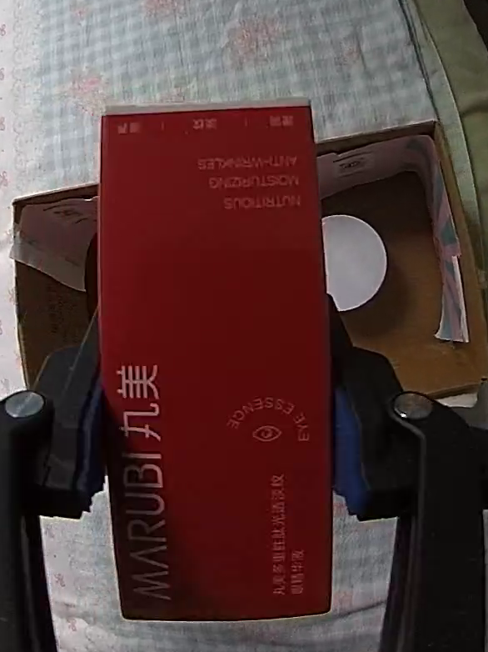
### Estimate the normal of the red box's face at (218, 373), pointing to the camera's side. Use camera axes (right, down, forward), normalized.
[0.03, 0.04, -1.00]

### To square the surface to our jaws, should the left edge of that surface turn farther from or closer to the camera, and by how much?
turn it 2° closer to the camera

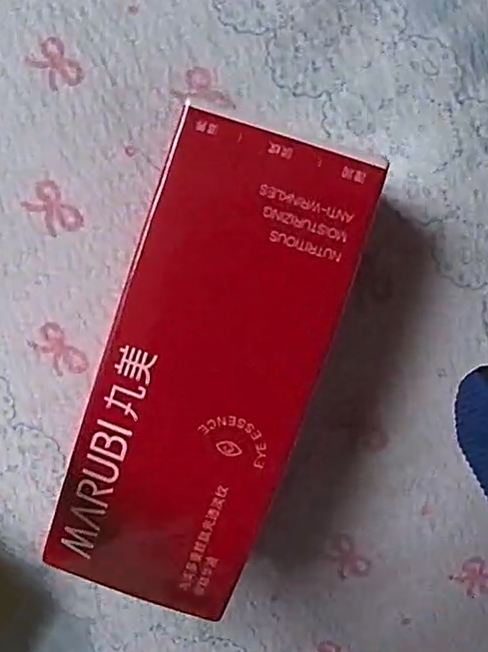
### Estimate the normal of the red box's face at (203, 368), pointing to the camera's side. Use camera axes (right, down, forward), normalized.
[-0.03, 0.14, -0.99]

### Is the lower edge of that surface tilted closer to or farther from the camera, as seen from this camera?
farther from the camera

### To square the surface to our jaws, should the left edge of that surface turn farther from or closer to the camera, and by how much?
turn it 5° closer to the camera

